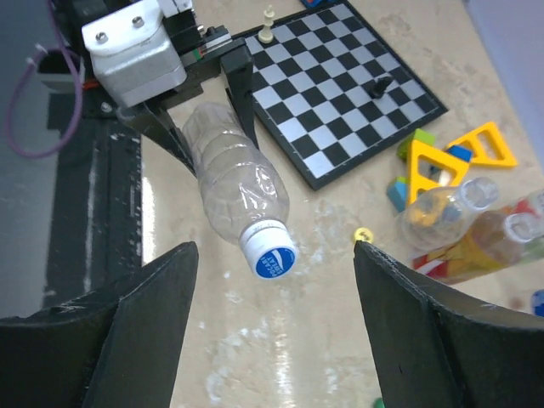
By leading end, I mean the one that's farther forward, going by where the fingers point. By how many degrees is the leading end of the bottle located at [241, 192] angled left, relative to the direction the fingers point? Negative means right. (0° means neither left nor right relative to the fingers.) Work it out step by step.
Ends: upper [200, 104]; lower [280, 275]
Axis, lower to upper (right, down, forward): x=-0.37, y=-0.68, z=0.64
Fingers: x=0.01, y=-0.76, z=0.65
Result: 22

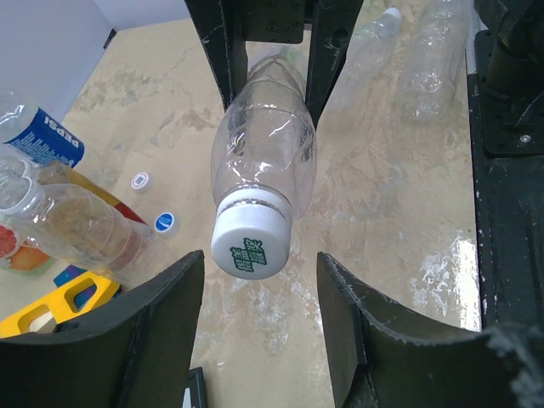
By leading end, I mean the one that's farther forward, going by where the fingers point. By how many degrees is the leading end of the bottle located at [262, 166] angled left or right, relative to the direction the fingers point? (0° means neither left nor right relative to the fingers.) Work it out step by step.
Ends: upper [281, 46]; lower [245, 278]
Axis, lower to upper (right, down, forward): x=0.10, y=-0.82, z=0.57
Fingers: x=0.00, y=-0.74, z=0.67
Result: 6° right.

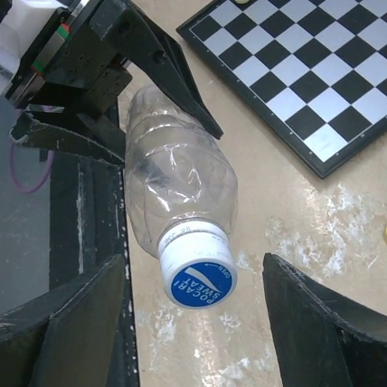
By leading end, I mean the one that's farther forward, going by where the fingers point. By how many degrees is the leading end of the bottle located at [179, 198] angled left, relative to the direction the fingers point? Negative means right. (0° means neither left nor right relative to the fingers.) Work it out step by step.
Ends: upper [150, 84]; lower [207, 307]
Axis, lower to upper (right, down, forward): x=-0.20, y=-0.68, z=0.71
Fingers: x=0.00, y=-0.72, z=0.69
Result: 12

